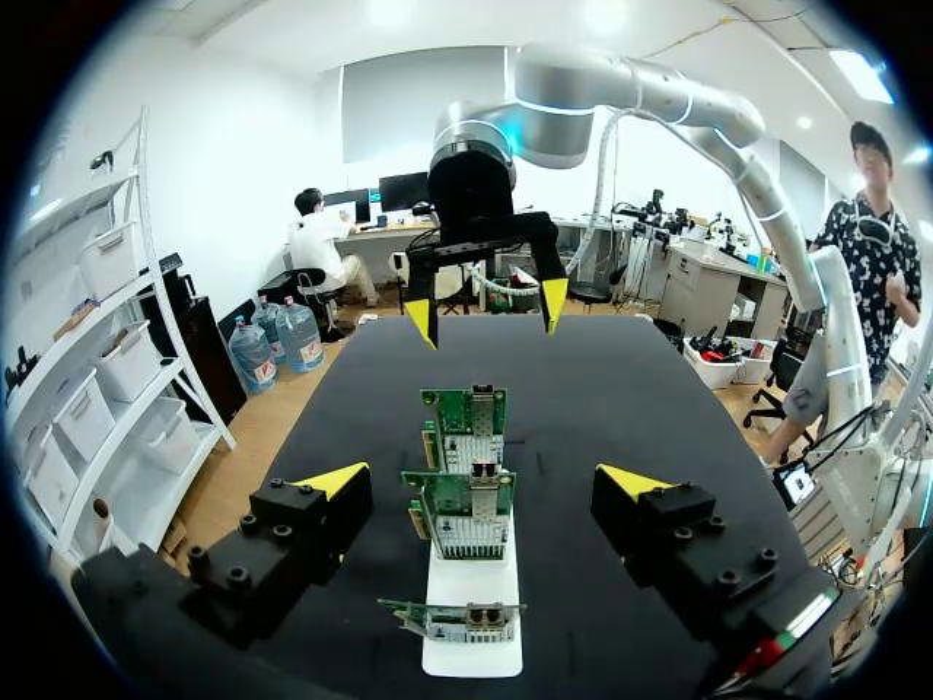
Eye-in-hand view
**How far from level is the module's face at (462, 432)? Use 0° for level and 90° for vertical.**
85°

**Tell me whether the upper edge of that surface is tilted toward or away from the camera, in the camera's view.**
toward

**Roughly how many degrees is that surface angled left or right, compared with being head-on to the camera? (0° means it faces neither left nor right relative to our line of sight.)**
7° left

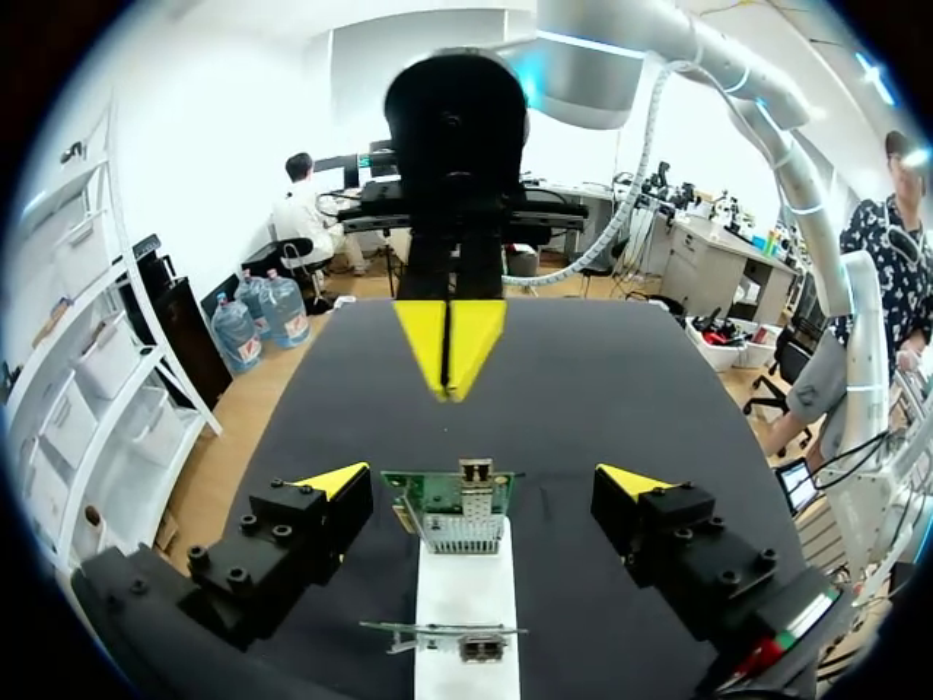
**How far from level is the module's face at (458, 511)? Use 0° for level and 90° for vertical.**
87°

